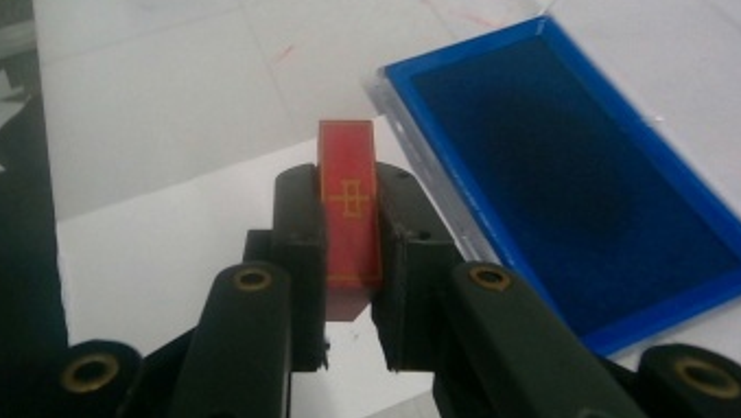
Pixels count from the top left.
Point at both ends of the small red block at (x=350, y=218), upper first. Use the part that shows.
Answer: (x=346, y=120) and (x=354, y=320)
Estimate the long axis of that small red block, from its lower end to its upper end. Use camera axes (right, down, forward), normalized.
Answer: [-0.05, -0.93, 0.35]
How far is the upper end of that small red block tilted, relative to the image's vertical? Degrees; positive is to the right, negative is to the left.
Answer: -2
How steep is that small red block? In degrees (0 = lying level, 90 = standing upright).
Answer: 4 deg
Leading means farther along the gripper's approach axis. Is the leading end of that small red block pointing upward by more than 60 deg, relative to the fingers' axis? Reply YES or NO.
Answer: NO
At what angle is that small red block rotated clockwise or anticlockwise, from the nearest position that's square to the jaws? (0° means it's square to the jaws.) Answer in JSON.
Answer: {"direction": "none", "degrees": 0}
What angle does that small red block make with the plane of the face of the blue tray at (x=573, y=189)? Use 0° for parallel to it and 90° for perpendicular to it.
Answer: 4 deg
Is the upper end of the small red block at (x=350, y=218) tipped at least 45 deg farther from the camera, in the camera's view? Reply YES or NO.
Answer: NO
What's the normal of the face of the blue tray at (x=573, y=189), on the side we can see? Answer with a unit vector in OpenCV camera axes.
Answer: [0.08, -0.43, -0.90]
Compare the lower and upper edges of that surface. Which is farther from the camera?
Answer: upper
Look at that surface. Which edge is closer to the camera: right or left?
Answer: left
